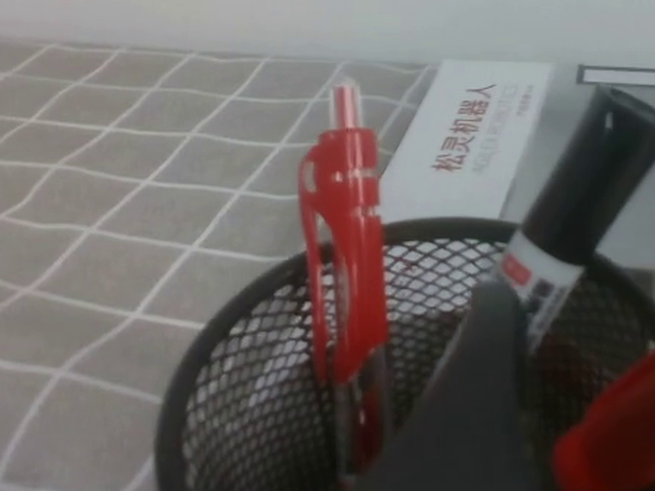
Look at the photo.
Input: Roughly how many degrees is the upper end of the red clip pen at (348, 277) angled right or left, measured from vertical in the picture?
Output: Left by 4 degrees.
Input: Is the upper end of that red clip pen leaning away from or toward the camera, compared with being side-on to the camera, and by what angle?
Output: Toward by 5 degrees.
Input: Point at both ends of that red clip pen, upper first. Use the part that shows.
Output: (333, 83) and (362, 481)
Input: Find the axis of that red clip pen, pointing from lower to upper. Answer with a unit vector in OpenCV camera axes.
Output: [-0.08, -1.00, -0.05]
